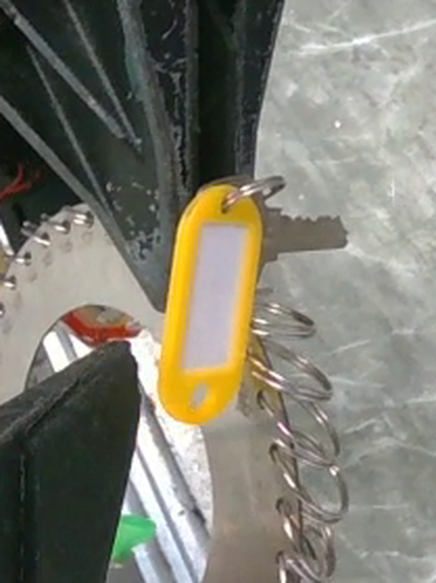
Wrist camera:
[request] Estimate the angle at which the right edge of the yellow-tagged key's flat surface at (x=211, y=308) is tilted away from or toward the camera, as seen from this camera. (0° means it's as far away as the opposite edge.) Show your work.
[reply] Normal (right, down, forward): x=0.57, y=0.24, z=-0.78
Result: 36 degrees away from the camera
